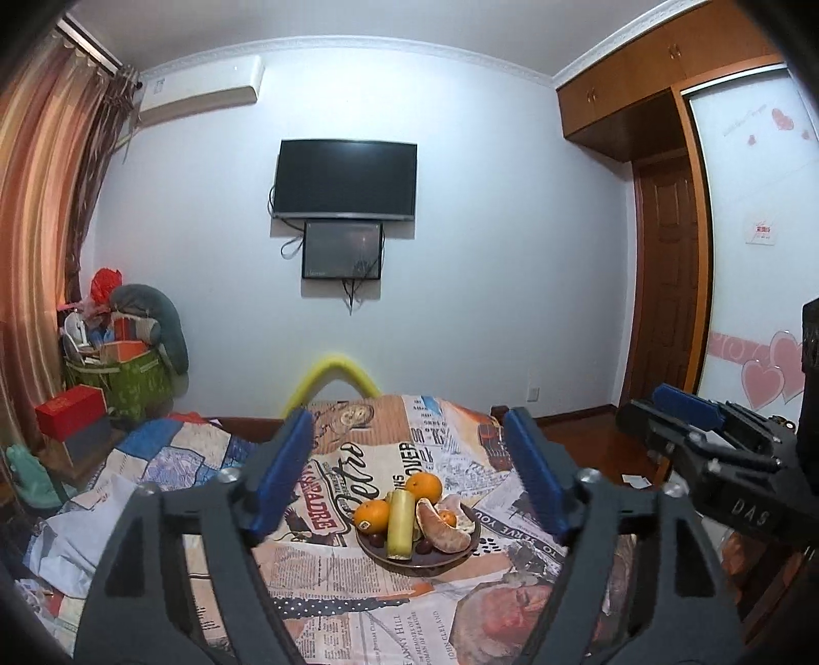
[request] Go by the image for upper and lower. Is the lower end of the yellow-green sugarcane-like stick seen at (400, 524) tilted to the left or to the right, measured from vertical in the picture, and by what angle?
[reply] left by 4°
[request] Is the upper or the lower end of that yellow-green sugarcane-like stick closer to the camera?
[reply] lower
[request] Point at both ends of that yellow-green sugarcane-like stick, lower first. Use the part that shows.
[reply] (398, 560) and (403, 488)
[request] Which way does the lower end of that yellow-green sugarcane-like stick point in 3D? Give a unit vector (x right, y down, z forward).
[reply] [-0.05, 0.61, -0.79]
